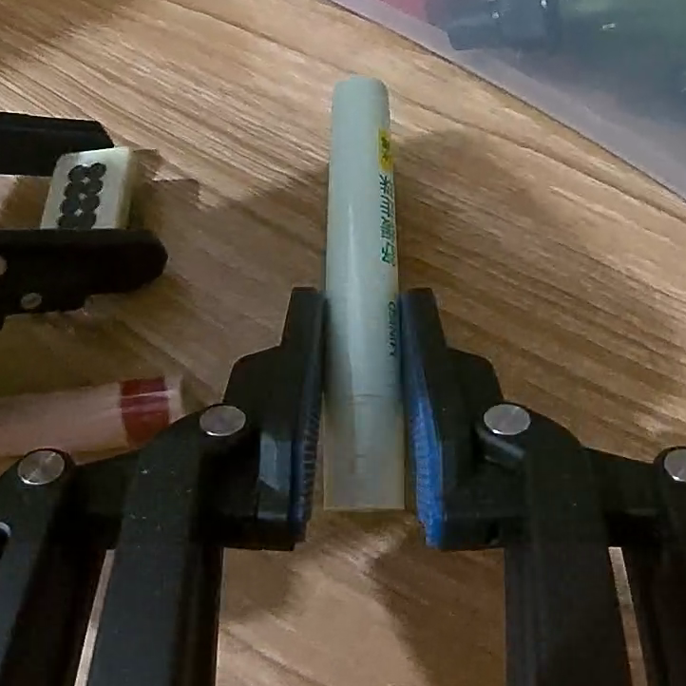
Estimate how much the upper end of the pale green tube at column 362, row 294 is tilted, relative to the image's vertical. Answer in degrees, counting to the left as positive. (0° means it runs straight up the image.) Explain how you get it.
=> Ends: upper column 359, row 77; lower column 363, row 509
Result: 0
